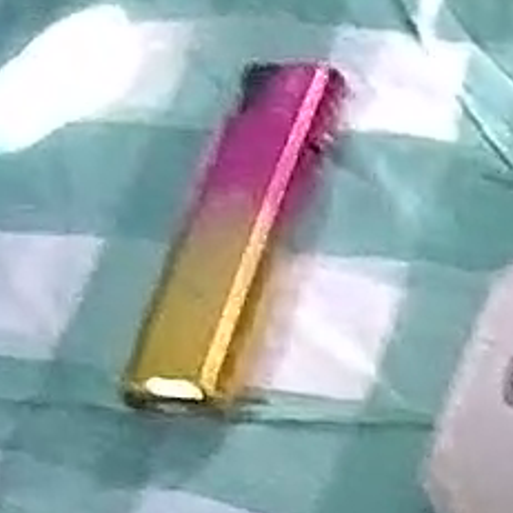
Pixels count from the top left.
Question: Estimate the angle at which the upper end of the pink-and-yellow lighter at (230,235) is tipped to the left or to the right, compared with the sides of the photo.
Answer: right by 21 degrees

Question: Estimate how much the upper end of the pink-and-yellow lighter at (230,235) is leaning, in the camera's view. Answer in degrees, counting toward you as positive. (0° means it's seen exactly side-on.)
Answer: -30

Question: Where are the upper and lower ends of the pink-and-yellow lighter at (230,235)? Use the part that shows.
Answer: (302,56) and (164,416)

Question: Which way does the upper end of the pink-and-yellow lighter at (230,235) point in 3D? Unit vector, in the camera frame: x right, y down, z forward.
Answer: (0.29, -0.83, 0.48)

